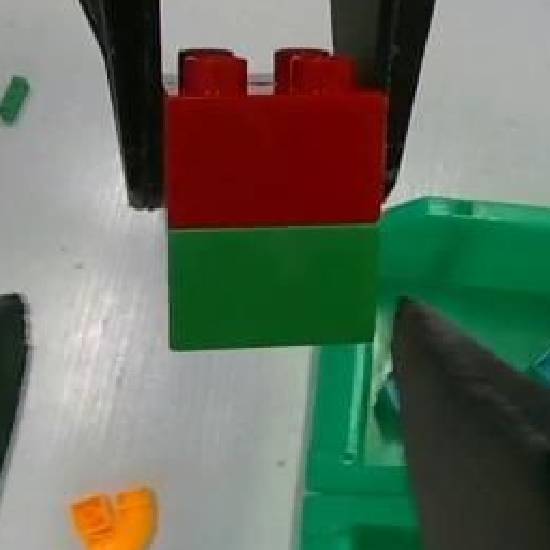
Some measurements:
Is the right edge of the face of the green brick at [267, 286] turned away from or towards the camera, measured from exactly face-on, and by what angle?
away by 10°
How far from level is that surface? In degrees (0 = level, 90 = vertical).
40°
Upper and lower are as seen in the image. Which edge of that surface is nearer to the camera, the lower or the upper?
upper
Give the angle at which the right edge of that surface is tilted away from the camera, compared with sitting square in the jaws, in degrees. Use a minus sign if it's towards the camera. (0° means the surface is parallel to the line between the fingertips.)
8
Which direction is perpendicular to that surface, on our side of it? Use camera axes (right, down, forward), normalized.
x=0.17, y=0.34, z=-0.92
